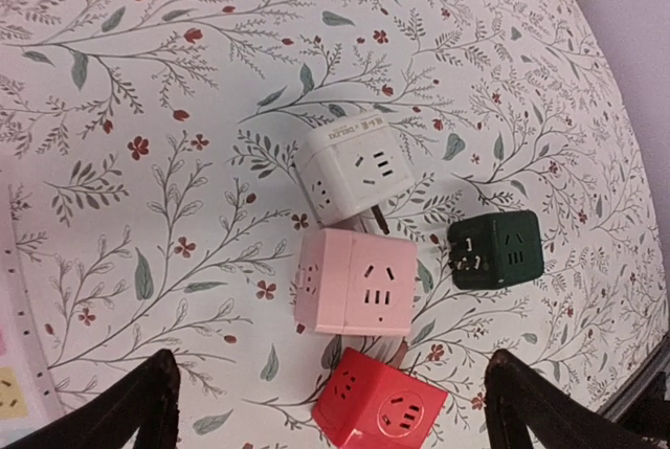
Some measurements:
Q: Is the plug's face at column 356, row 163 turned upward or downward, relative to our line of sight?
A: Up.
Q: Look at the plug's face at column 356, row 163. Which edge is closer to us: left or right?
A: Left.
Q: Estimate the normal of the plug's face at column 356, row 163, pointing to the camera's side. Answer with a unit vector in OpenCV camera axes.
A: [0.31, -0.13, -0.94]
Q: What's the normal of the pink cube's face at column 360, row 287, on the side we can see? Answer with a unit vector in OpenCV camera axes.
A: [0.31, -0.14, -0.94]
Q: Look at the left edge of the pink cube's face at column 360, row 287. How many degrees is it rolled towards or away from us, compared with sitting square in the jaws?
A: 18° towards.
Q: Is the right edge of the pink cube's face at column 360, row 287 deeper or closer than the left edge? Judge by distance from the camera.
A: Deeper.
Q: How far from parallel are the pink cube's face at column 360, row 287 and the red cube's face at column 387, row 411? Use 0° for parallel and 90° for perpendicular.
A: 0°.
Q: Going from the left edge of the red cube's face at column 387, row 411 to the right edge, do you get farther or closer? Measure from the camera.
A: Farther.
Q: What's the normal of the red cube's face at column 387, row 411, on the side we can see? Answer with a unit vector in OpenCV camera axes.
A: [0.31, -0.15, -0.94]
